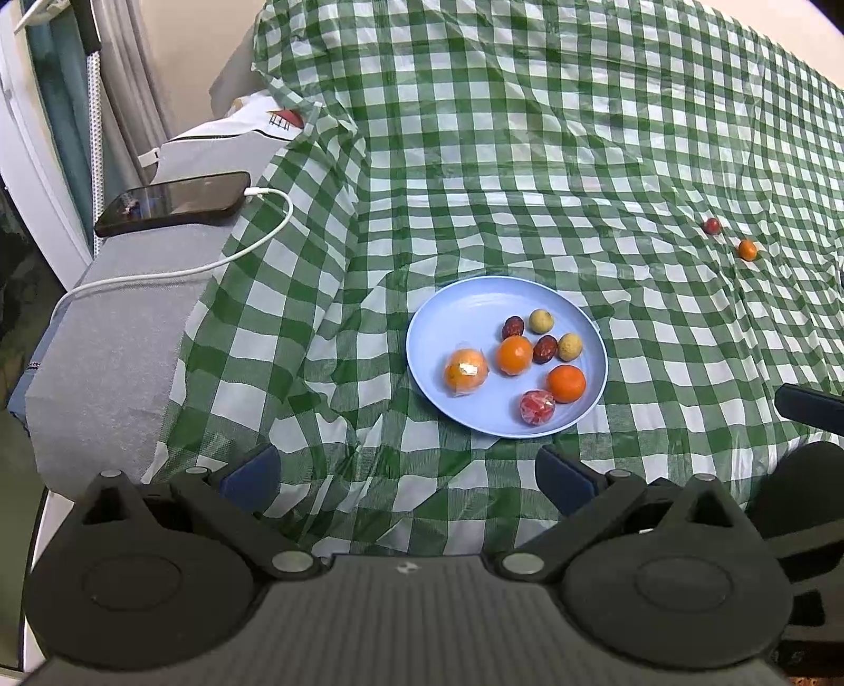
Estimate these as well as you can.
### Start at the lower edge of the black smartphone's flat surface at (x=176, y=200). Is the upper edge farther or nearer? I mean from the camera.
Farther

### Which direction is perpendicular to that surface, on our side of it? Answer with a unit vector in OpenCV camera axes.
(0.11, -0.62, -0.77)

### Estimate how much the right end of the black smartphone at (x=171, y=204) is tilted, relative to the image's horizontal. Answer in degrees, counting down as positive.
-10

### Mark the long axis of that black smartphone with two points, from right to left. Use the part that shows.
(x=251, y=193) and (x=93, y=220)

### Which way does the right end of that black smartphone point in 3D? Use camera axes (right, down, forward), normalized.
(0.98, -0.05, 0.18)

